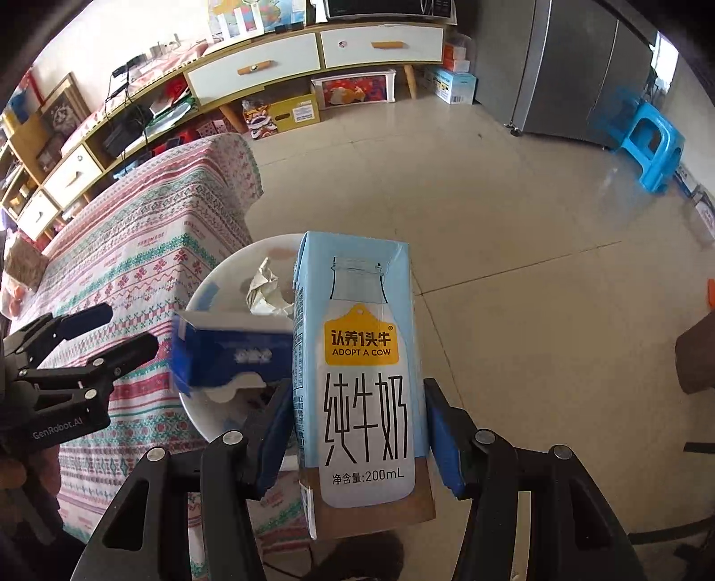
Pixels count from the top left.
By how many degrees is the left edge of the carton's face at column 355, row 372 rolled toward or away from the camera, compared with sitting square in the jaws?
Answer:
13° toward
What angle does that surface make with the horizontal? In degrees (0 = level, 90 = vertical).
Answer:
19°
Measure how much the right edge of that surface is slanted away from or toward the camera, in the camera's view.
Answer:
12° away
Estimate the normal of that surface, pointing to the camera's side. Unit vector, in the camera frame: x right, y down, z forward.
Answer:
x=0.22, y=-0.33, z=-0.92
